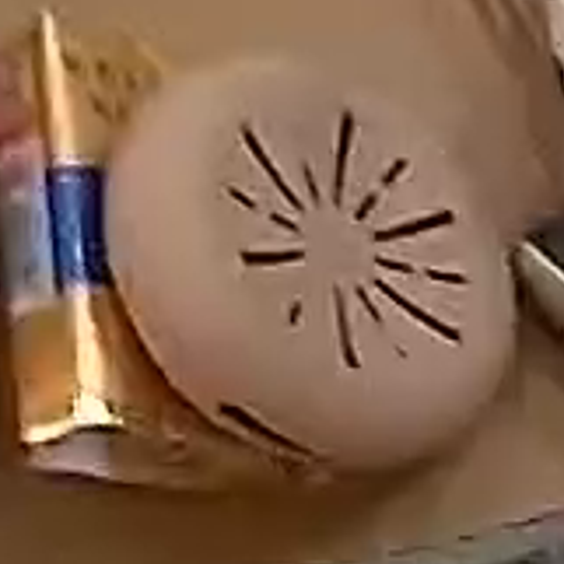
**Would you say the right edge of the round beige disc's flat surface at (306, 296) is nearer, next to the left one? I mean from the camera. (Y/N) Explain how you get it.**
Normal (right, down, forward): x=0.64, y=-0.39, z=-0.66
Result: N

